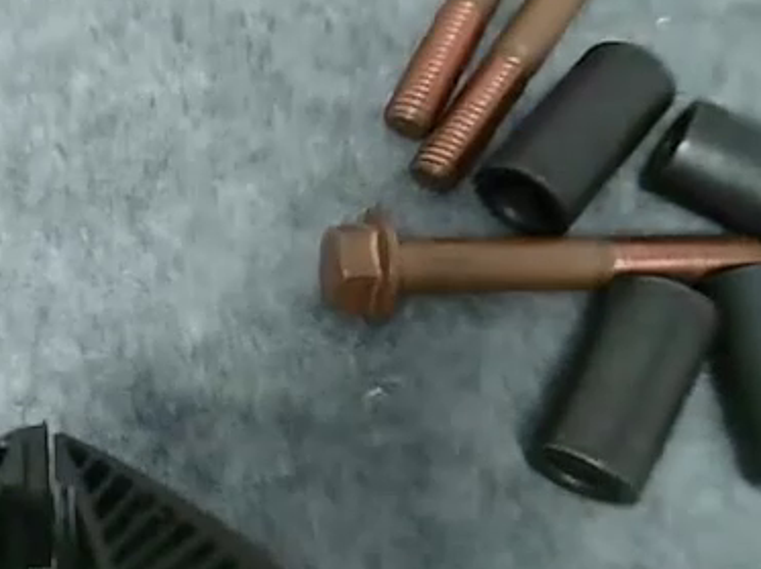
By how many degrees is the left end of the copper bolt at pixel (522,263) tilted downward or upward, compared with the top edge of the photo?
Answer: 2 deg downward
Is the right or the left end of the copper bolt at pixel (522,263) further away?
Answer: the right end
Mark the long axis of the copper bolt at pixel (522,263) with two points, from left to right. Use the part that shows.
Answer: (320,272) and (760,254)
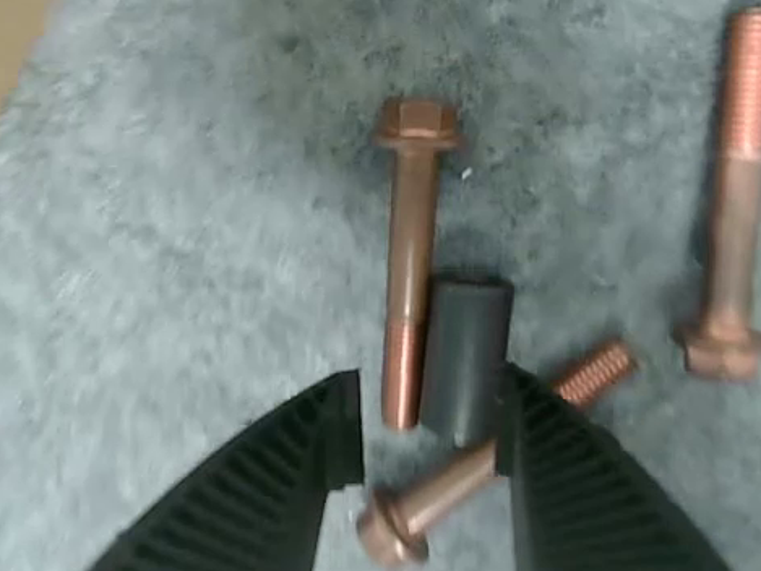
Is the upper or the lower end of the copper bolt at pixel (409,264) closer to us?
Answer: the upper end
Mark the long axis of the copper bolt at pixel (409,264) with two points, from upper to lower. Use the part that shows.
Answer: (420,100) and (399,428)
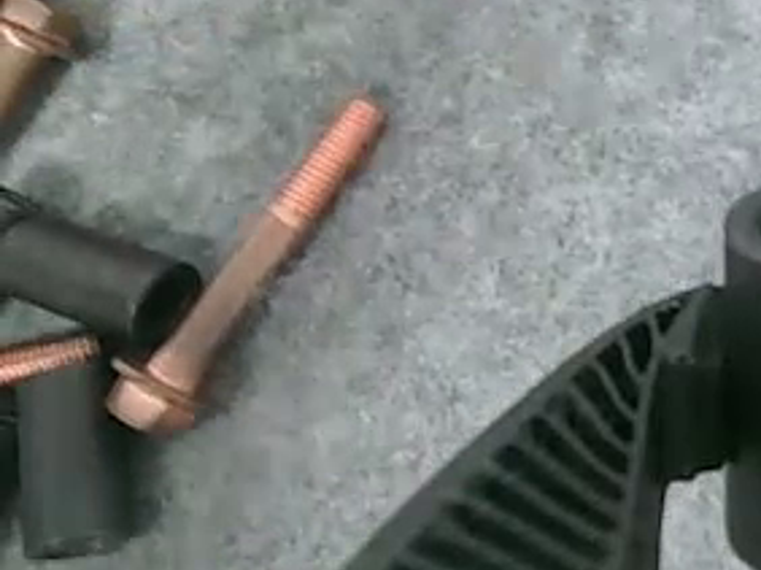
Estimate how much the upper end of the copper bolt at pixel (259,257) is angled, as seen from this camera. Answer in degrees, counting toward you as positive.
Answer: -1
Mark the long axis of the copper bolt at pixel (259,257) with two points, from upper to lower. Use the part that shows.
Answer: (373,104) and (134,427)
